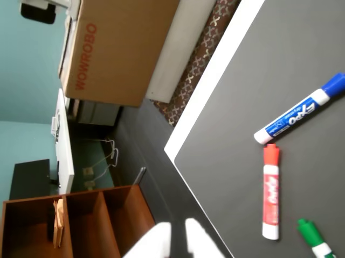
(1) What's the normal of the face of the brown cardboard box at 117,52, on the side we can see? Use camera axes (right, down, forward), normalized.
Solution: (0.44, 0.61, -0.66)
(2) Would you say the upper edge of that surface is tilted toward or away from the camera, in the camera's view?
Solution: Toward the camera
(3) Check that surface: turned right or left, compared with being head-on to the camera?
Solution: Right
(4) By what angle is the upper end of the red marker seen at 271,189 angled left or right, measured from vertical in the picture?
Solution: 0 degrees
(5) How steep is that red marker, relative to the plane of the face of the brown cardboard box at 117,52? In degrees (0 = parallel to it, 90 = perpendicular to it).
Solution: 41 degrees
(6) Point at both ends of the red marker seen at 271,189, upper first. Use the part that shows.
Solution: 270,143 and 270,239
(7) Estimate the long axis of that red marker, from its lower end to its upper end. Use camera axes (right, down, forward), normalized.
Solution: (0.05, -0.99, 0.12)
